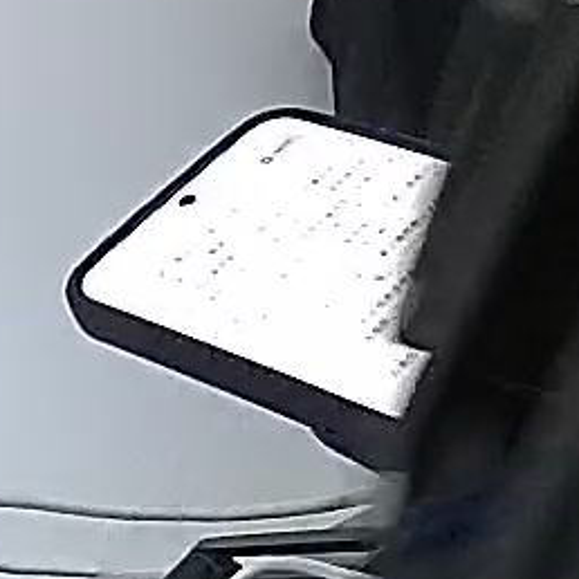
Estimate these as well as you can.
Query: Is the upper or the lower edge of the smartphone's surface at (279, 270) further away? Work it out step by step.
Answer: Normal (right, down, forward): x=-0.20, y=-0.75, z=-0.63
Result: the upper edge
